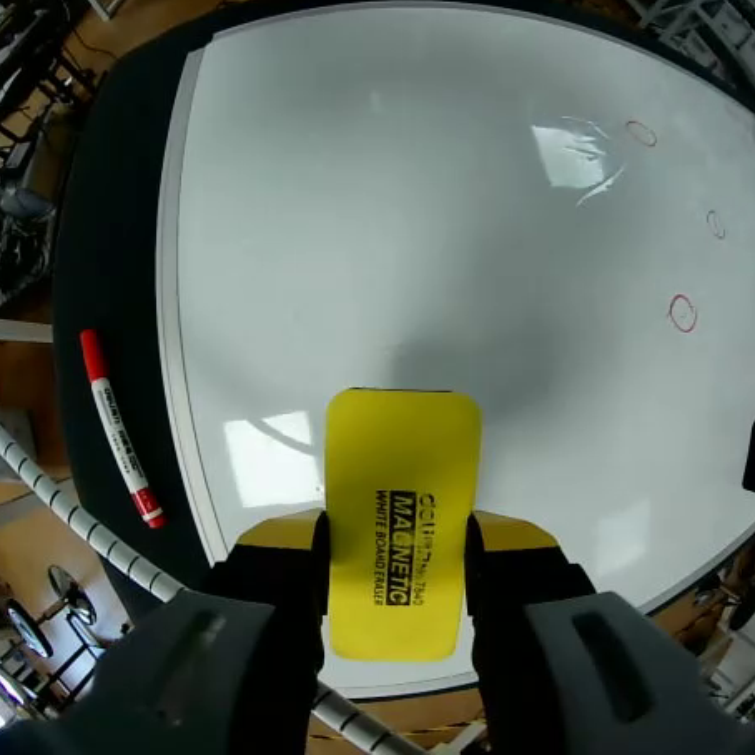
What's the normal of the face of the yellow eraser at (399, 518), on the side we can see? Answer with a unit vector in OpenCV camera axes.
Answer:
x=-0.06, y=-0.05, z=-1.00
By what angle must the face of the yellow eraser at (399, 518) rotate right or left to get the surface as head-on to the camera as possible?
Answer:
0 deg
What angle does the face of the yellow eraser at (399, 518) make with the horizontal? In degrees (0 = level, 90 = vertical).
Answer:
6 deg
